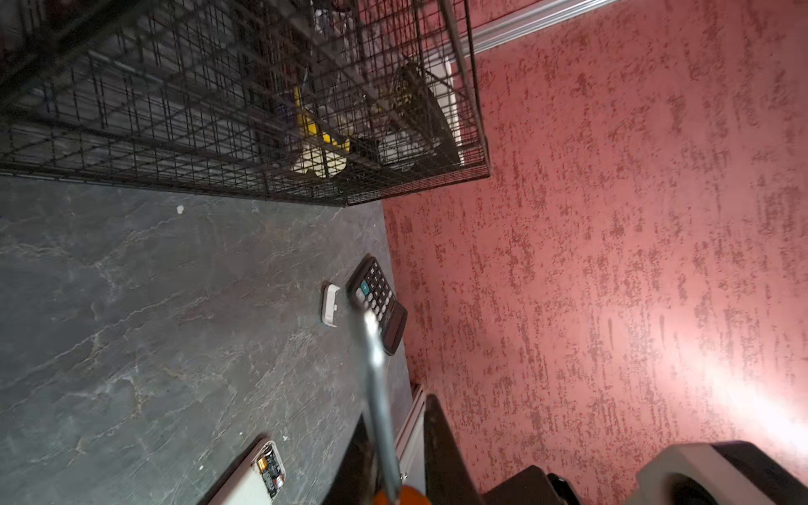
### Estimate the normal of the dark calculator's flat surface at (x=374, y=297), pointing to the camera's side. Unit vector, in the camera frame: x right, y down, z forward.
(0.87, -0.28, -0.40)

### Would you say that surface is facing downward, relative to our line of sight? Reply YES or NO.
NO

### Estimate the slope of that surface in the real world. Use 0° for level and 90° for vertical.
10°

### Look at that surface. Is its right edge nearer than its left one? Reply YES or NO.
NO

